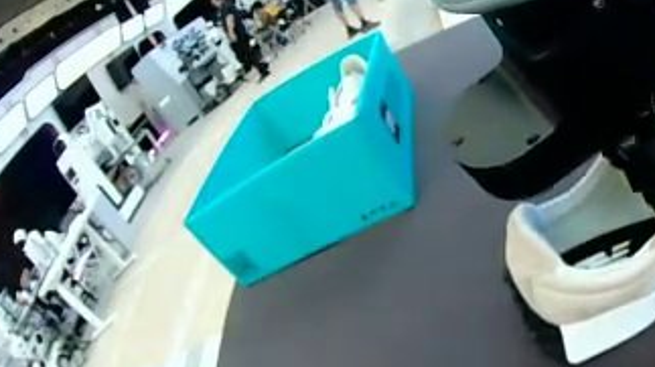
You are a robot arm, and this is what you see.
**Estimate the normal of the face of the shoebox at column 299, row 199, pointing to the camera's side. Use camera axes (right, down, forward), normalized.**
x=-0.11, y=0.59, z=-0.80

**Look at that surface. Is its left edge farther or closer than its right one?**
farther

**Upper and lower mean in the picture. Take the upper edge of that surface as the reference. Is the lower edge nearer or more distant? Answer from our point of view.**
more distant

